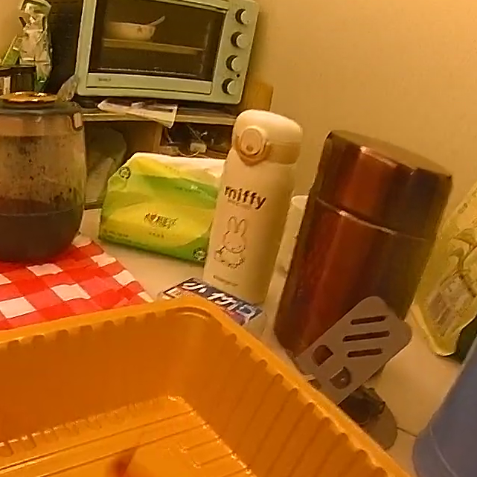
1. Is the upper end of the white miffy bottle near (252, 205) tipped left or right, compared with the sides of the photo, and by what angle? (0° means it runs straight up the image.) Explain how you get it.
Ends: upper (270, 112); lower (232, 298)
Result: right by 12 deg
